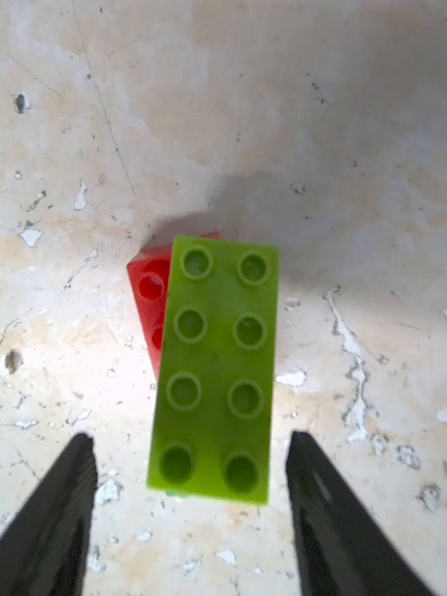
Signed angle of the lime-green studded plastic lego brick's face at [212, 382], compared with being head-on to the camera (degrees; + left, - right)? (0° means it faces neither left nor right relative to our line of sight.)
-3
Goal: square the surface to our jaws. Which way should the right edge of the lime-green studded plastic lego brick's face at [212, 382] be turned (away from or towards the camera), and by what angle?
turn it 2 degrees away from the camera
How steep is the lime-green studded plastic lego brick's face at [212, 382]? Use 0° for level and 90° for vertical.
19 degrees
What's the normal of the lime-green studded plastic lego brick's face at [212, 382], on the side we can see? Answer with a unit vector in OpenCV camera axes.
x=0.08, y=-0.03, z=-1.00
